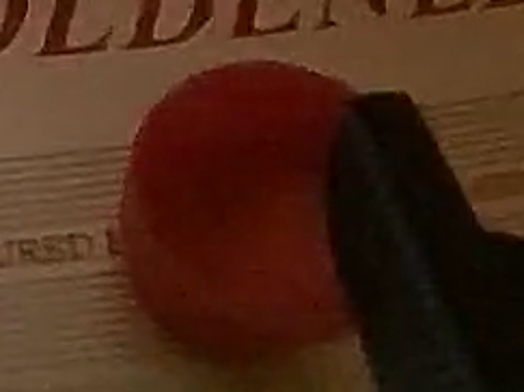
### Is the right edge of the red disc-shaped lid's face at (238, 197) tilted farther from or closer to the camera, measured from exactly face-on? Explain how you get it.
Normal (right, down, forward): (0.27, -0.26, -0.93)
Result: Farther

